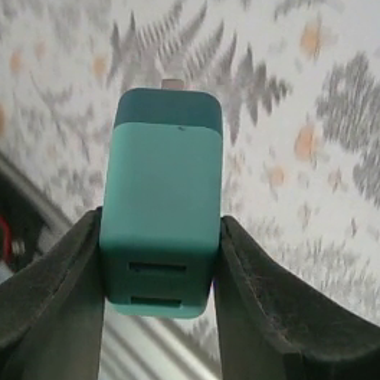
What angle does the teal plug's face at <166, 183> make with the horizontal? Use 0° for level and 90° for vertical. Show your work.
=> Normal (right, down, forward): x=0.11, y=-0.39, z=-0.91
Up: x=-0.65, y=0.14, z=-0.75
Result: 56 deg
